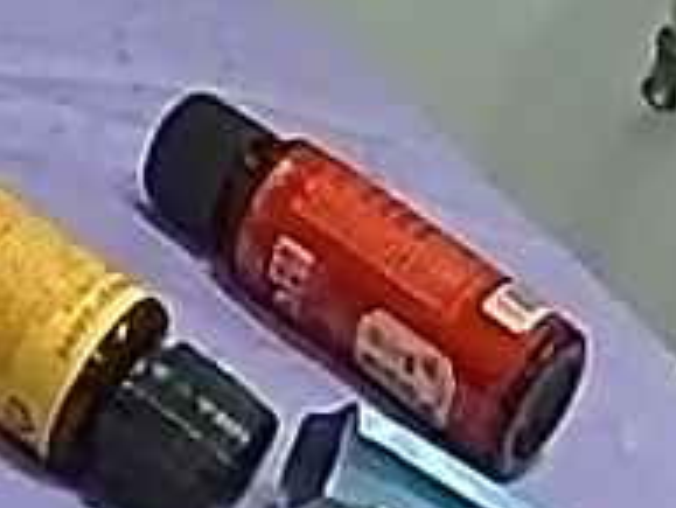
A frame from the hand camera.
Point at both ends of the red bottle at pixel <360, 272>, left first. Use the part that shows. <156, 134> and <558, 420>
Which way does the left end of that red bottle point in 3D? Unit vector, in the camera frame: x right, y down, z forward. (-0.78, -0.49, 0.40)
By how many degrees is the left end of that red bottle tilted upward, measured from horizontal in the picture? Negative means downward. 35
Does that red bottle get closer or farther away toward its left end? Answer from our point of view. farther away
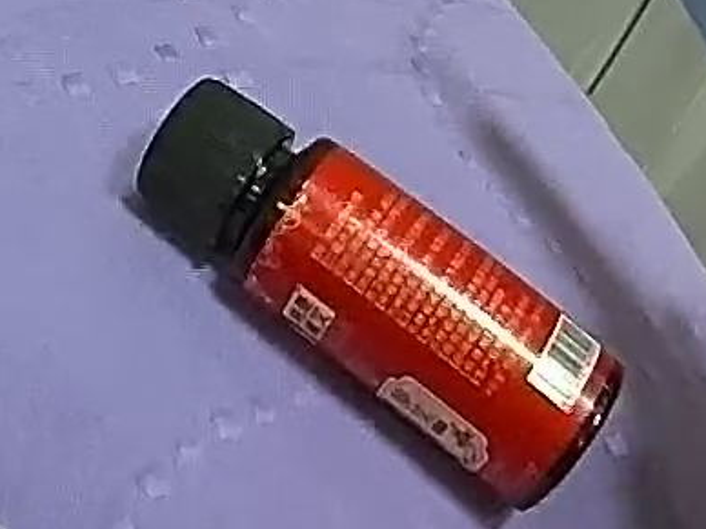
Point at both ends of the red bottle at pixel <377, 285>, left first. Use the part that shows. <162, 122> and <580, 456>
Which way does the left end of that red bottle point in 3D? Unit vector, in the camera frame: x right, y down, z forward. (-0.80, -0.59, 0.10)
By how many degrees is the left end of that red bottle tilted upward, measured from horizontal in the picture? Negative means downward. 39
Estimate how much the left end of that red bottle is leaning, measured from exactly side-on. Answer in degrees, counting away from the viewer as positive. 4
